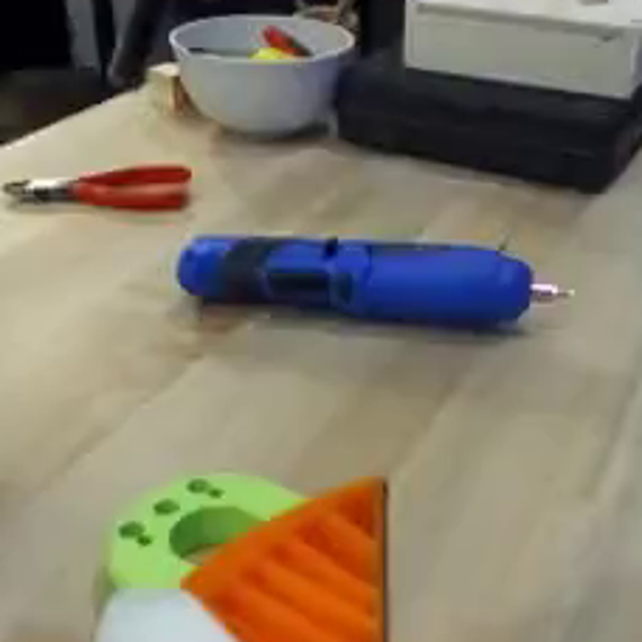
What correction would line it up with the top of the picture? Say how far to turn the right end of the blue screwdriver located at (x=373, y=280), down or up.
Turn it 5 degrees up.
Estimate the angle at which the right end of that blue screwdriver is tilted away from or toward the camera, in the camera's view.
10 degrees toward.
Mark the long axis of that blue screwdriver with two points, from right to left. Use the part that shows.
(x=567, y=297) and (x=178, y=263)
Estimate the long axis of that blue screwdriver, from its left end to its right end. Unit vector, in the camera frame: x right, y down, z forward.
(0.97, 0.09, -0.21)
